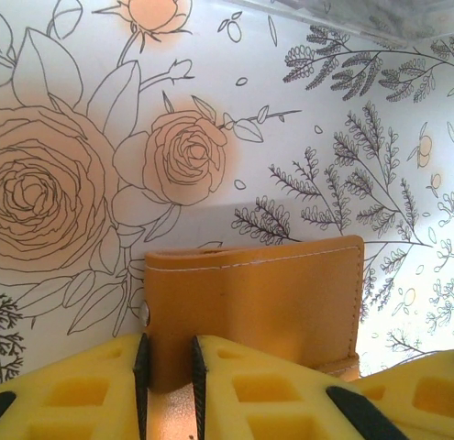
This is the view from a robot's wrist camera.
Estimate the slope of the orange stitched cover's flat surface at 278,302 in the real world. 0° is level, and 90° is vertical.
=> 4 degrees
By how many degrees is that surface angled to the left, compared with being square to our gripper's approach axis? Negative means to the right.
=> -25
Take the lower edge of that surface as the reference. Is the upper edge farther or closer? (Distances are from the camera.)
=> Closer
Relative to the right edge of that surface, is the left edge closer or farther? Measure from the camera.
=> Closer
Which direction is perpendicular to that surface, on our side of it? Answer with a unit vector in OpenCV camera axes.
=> [0.56, 0.16, -0.82]
